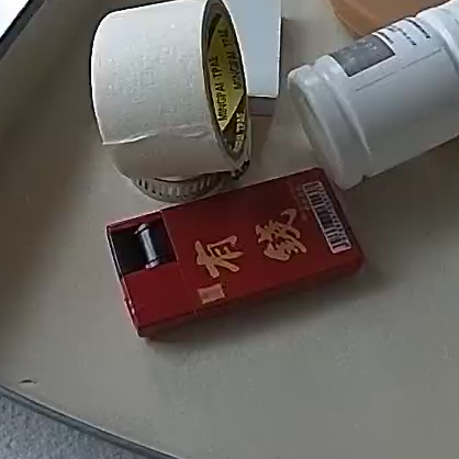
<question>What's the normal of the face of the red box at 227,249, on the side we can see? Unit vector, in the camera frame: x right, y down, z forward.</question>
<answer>(0.07, -0.44, -0.90)</answer>
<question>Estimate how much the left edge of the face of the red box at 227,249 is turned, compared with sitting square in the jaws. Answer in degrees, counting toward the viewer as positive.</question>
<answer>3</answer>
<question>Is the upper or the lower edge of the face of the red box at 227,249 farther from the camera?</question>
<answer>The upper edge</answer>
